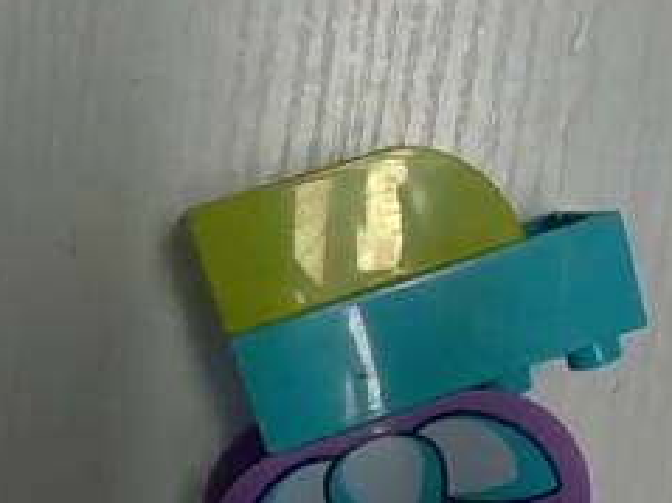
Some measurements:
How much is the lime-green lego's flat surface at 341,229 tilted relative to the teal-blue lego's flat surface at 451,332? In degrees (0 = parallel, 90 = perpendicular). 3°.
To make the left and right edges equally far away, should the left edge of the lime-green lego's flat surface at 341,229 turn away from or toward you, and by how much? Turn it away from me by 6°.
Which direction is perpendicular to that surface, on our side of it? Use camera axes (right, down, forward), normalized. (0.11, -0.01, -0.99)
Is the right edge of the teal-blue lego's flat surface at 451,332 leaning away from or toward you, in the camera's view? Away from me.
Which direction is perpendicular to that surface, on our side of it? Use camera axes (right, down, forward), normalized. (0.13, 0.03, -0.99)
